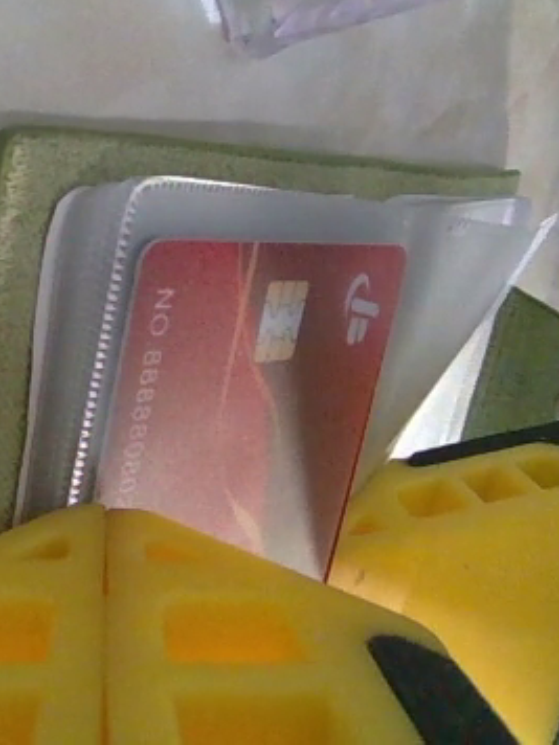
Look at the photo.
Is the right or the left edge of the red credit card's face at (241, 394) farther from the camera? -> Right
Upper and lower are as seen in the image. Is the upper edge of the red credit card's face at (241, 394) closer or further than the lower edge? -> Closer
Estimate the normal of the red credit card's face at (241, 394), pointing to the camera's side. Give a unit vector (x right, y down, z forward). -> (0.77, 0.33, -0.55)
